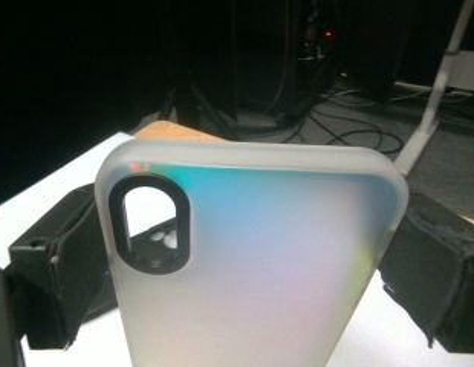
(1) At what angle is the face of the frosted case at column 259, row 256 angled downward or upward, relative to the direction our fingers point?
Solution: down by 12 degrees
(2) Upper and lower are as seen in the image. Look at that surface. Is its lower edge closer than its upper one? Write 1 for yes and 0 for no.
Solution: 0
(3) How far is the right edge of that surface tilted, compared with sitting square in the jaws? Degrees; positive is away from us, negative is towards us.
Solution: -2
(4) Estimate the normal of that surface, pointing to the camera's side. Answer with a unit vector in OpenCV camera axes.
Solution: x=0.05, y=0.50, z=-0.86
